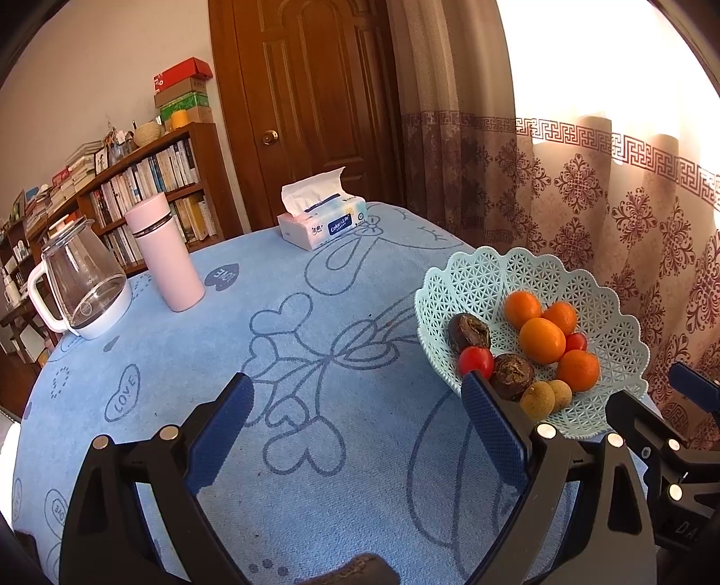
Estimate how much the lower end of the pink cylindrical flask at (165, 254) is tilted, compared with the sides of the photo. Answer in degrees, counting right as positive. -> 22
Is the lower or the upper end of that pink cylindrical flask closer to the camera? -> Upper
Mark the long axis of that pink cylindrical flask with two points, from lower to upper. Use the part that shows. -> (190, 307) and (146, 199)
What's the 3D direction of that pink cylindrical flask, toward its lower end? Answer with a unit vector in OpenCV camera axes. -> [0.08, 0.81, 0.59]
